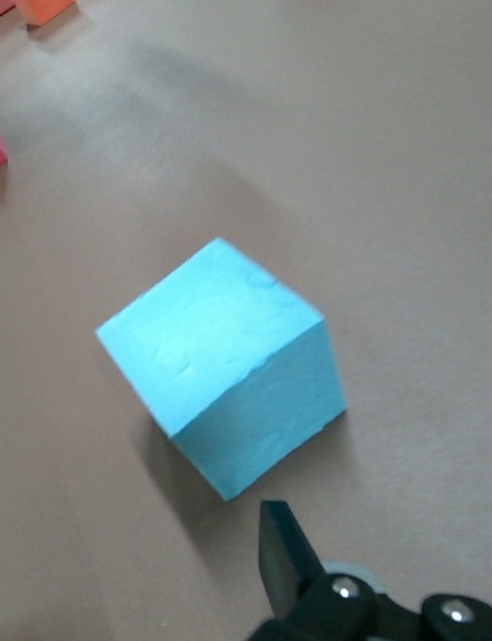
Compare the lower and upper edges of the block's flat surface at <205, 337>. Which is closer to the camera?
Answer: lower
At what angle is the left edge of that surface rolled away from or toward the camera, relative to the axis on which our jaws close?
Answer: away by 24°
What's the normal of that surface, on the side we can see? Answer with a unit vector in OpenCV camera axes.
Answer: (-0.27, -0.60, -0.76)
